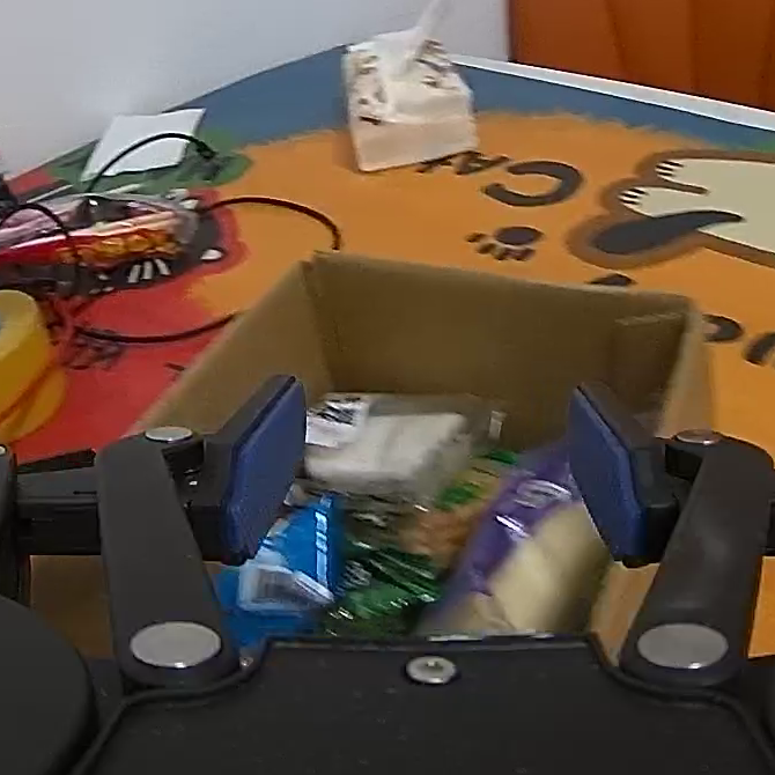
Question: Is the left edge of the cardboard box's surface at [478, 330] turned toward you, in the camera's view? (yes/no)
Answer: no

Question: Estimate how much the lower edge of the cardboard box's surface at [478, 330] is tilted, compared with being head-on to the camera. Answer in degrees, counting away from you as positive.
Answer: 35

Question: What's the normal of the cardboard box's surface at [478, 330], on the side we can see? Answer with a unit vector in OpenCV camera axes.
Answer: (-0.43, 0.59, -0.68)

